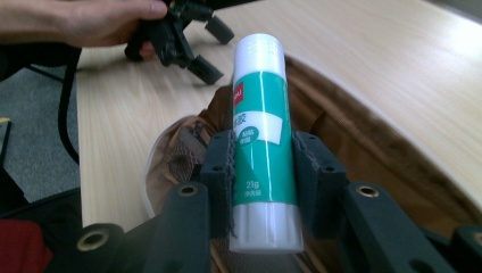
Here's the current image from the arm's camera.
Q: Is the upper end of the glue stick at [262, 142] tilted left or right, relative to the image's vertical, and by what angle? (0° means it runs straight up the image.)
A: left by 4 deg
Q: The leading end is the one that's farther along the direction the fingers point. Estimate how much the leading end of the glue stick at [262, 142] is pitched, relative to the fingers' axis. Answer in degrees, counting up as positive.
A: 44
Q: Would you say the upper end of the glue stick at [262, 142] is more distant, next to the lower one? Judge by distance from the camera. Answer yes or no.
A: yes
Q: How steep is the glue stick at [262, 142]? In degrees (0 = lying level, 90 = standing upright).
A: 10 deg
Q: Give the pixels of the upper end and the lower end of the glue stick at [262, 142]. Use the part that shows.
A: [255, 34] and [269, 252]
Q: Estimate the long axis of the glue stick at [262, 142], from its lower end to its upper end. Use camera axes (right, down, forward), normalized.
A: x=-0.02, y=-0.87, z=0.49
